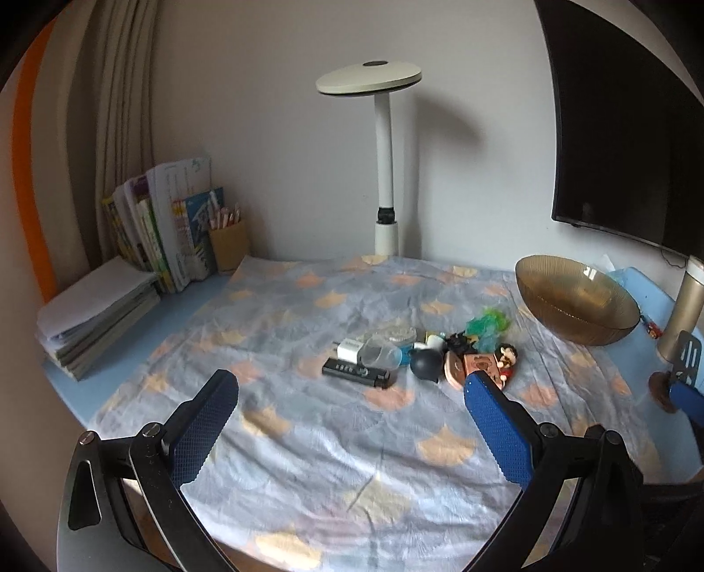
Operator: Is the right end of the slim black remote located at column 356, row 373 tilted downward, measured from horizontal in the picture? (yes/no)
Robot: yes
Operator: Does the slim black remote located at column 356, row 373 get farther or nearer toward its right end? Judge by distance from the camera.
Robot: nearer
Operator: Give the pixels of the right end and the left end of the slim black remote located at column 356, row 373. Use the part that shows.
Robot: column 389, row 381 and column 323, row 364
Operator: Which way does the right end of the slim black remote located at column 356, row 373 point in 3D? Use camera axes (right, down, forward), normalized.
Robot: [0.93, 0.14, -0.34]
